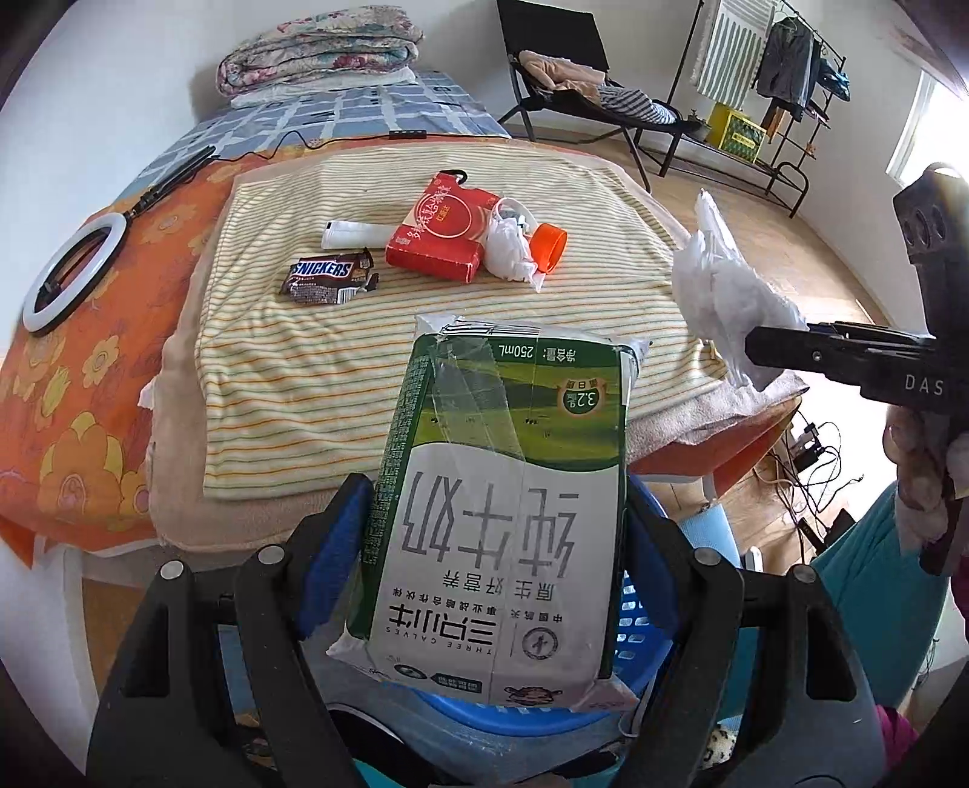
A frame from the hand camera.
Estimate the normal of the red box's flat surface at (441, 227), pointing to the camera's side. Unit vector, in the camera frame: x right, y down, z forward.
x=0.18, y=-0.47, z=-0.87
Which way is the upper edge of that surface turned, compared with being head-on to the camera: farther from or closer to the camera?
farther
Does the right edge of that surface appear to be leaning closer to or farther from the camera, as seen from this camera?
farther
